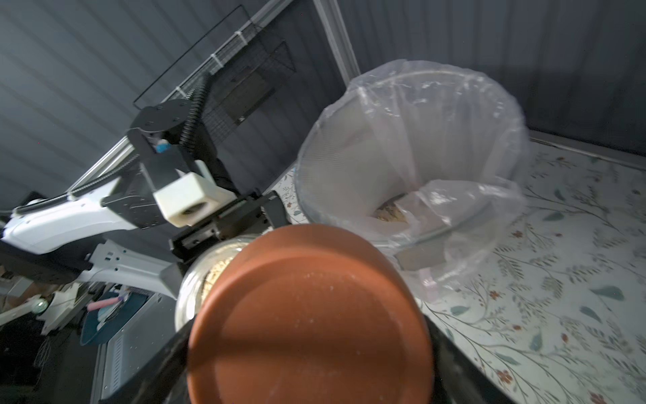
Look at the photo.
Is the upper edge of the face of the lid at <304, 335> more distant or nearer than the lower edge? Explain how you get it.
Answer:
Normal (right, down, forward): x=0.03, y=0.17, z=-0.99
Result: nearer
